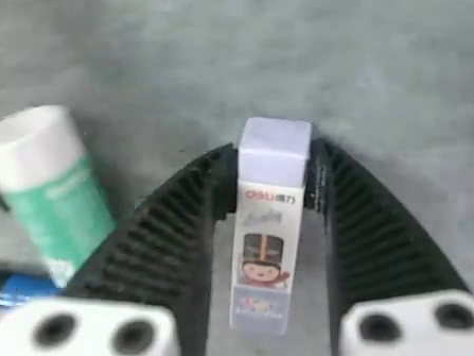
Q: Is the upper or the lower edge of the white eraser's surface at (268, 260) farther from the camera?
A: Lower.
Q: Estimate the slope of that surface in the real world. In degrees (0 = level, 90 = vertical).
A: 3 degrees.
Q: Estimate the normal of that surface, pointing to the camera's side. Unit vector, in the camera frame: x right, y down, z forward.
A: [-0.19, 0.64, -0.74]
